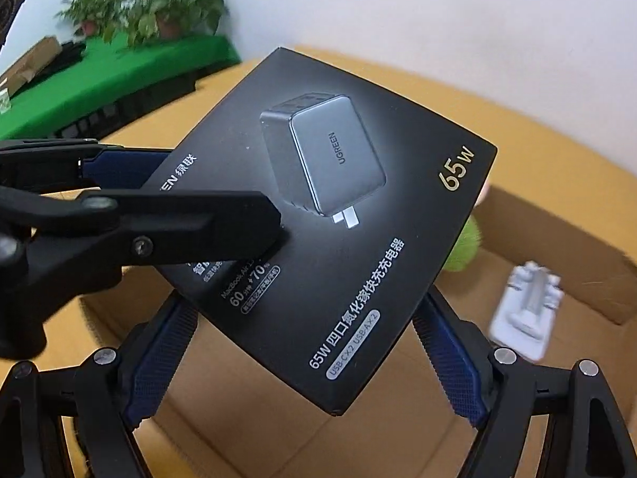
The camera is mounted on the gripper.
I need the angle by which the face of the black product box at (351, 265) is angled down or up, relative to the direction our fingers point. 39 deg up
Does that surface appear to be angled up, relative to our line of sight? yes
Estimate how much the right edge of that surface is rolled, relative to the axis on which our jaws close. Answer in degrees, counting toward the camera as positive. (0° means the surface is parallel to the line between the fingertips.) 5
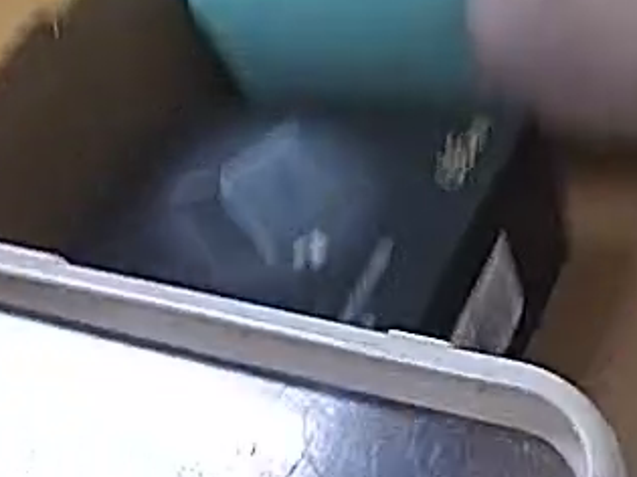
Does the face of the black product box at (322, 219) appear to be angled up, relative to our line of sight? yes
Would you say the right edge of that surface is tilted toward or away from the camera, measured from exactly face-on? toward
